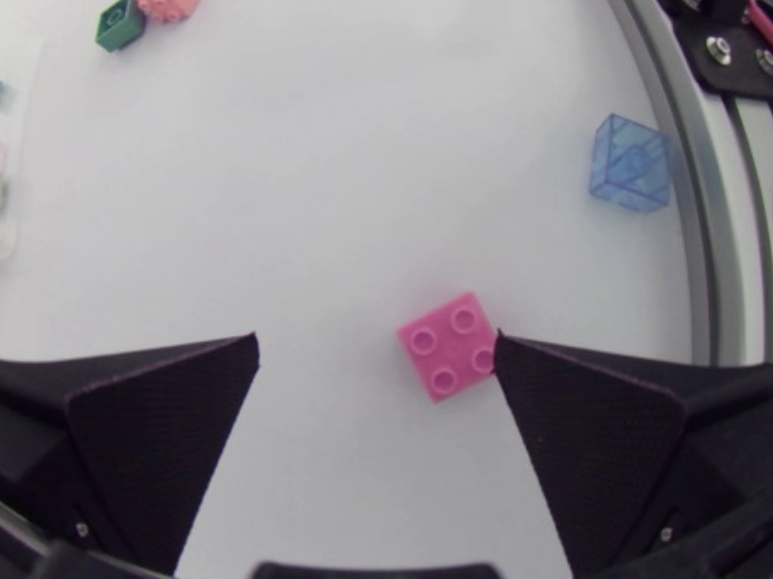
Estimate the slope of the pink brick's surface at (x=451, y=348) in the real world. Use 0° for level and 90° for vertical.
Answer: 1 degree
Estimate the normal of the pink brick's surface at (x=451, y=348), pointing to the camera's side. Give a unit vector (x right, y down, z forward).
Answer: x=-0.11, y=0.00, z=-0.99
